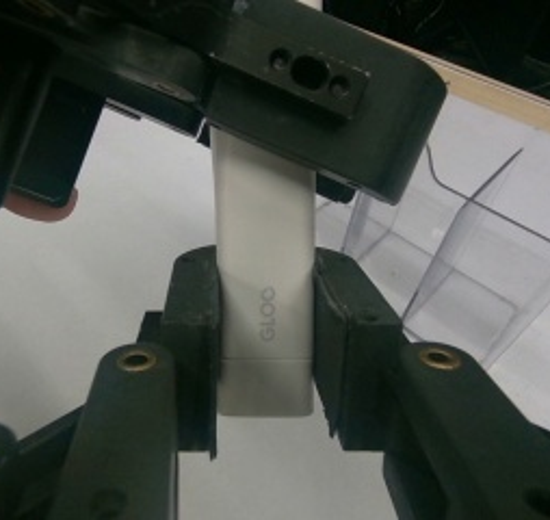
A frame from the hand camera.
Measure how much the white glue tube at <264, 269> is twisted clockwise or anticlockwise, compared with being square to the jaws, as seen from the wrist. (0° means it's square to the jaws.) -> 4 degrees anticlockwise
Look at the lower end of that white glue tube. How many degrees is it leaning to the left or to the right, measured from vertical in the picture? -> 3 degrees to the right
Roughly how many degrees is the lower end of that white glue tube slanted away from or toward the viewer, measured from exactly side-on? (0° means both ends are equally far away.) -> 7 degrees away from the viewer
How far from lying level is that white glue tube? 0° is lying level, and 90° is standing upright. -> 46 degrees
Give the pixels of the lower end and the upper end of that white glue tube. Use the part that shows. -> <272, 416> and <257, 124>
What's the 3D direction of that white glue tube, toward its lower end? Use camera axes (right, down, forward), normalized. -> (0.05, 0.99, 0.10)
